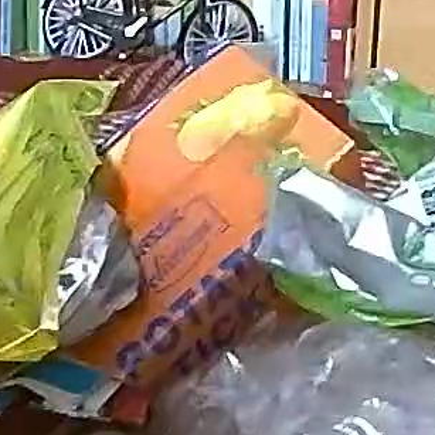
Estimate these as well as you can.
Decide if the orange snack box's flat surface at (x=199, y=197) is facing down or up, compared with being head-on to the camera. up
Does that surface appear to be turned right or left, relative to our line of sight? left
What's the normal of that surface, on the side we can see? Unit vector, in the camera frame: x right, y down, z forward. (-0.40, -0.56, -0.73)
